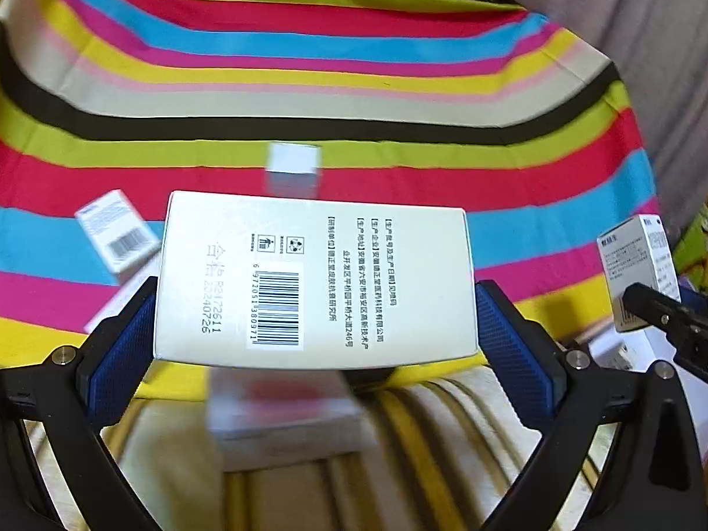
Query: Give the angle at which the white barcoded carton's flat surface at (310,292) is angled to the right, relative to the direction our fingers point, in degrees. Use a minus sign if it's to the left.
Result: 12
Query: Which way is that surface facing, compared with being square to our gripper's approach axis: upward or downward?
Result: up
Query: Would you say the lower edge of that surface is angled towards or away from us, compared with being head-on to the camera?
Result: towards
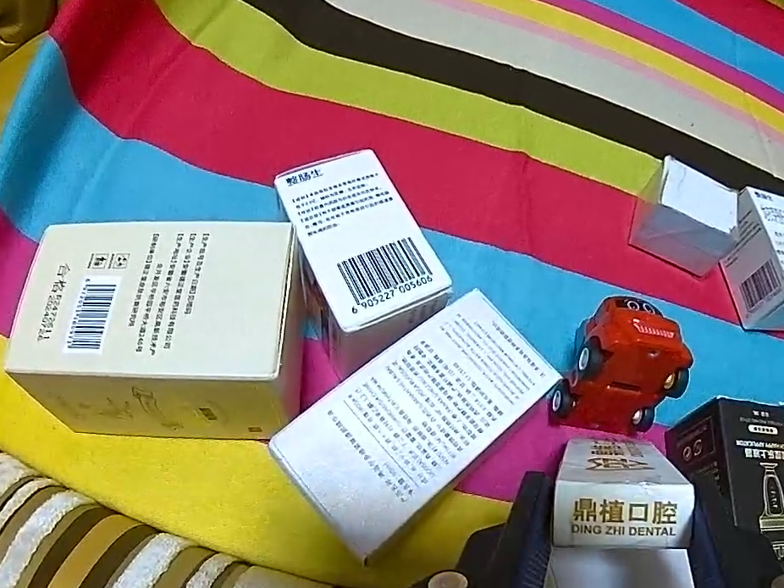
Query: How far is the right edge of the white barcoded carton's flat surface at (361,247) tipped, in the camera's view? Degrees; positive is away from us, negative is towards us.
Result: 3
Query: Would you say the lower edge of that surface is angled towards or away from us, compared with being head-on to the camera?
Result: towards
